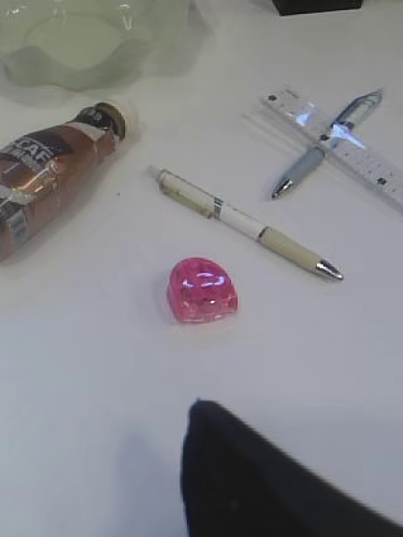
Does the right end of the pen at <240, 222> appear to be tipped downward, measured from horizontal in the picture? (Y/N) Y
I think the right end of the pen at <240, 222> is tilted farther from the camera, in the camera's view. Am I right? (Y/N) N
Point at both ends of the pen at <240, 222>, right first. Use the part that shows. <343, 278> and <147, 171>
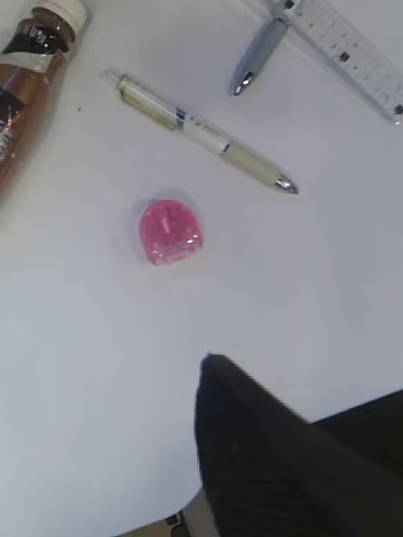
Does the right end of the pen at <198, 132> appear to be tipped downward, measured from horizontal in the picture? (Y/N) Y
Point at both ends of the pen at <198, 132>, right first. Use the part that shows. <299, 191> and <102, 75>
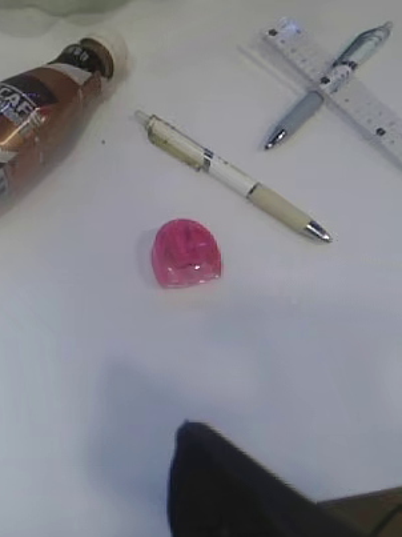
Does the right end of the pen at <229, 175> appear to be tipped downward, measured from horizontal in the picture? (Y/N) Y
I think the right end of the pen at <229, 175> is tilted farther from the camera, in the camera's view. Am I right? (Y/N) N
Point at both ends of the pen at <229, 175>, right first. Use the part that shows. <330, 240> and <134, 115>
